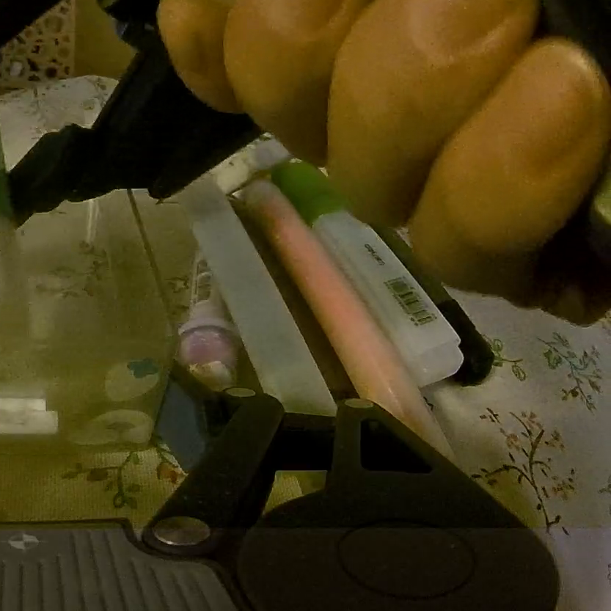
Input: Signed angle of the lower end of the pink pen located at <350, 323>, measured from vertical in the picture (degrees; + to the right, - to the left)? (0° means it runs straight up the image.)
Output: 34
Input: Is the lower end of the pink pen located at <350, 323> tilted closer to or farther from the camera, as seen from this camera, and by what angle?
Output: 33 degrees closer to the camera
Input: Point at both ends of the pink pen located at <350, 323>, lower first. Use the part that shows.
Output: <440, 468> and <247, 185>
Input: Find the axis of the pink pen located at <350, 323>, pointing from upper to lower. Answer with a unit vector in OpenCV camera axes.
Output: [0.48, 0.67, -0.57]
